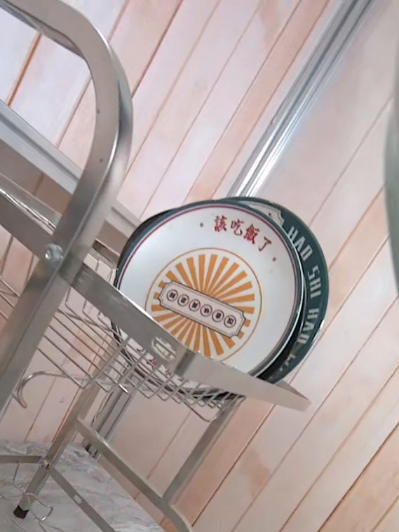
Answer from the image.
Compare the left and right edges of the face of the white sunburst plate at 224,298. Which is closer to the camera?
right
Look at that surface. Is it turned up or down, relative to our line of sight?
up
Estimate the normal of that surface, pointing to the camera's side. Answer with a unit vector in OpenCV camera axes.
x=-0.24, y=-0.49, z=-0.84
